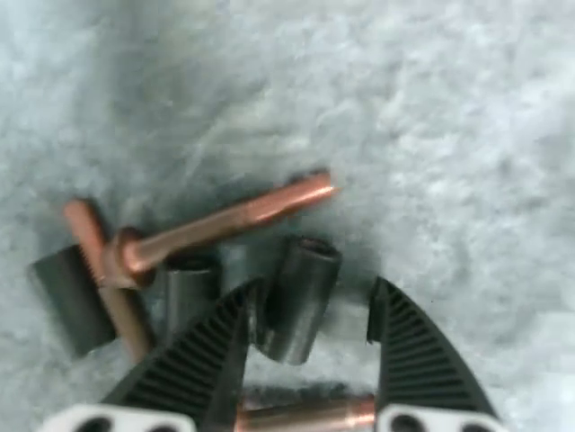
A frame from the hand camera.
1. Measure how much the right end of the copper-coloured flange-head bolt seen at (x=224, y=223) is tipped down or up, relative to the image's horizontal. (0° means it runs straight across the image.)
21° up.
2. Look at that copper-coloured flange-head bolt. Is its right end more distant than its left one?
No.
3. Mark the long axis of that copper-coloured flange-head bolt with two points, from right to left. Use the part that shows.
(x=333, y=182) and (x=102, y=270)
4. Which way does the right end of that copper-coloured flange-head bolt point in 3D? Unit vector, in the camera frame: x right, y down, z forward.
[0.92, -0.35, -0.17]
